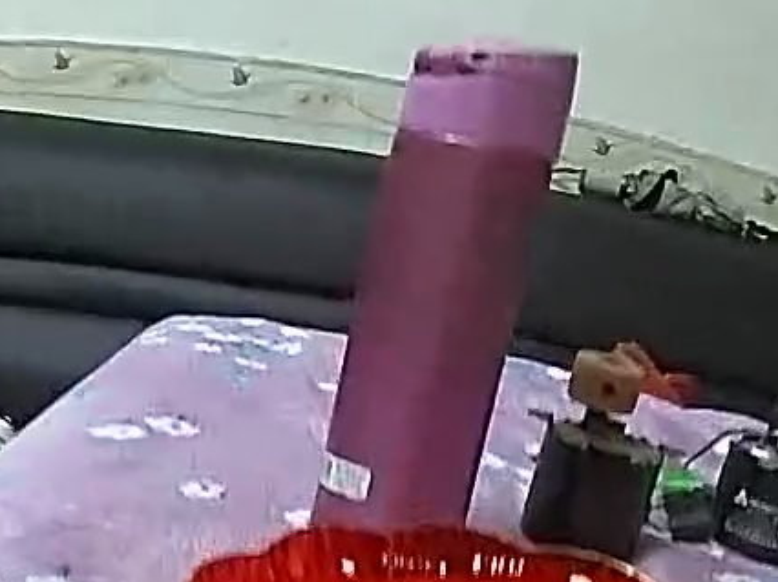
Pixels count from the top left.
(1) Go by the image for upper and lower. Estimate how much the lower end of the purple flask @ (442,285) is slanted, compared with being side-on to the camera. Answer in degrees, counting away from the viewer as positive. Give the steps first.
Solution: Ends: lower (379,537); upper (510,39)
Axis, upper to lower (right, down, forward): [-0.23, 0.97, 0.04]
Result: 2
